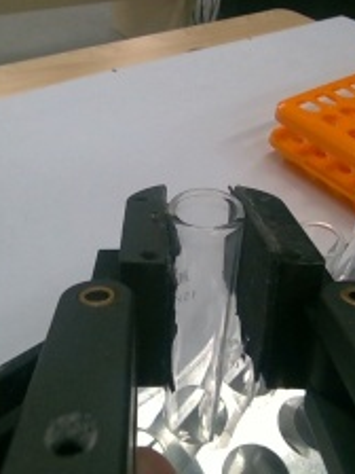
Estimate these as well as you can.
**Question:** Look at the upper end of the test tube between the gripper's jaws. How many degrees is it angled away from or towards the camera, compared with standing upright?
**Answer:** 23 degrees away from the camera

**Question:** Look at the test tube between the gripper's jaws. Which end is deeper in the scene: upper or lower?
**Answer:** The lower end

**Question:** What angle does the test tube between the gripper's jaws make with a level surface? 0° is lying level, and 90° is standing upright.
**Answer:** 65 degrees

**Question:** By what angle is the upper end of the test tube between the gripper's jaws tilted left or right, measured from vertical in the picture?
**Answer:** 5 degrees right

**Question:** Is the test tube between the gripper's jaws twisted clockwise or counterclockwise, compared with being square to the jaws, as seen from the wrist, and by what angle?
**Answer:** 2 degrees clockwise

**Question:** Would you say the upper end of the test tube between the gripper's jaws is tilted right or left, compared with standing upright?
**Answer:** Left

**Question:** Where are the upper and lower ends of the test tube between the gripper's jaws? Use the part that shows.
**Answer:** <214, 189> and <193, 442>

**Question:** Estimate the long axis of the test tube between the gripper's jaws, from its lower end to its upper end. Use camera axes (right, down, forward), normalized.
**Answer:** [0.06, -0.94, -0.33]

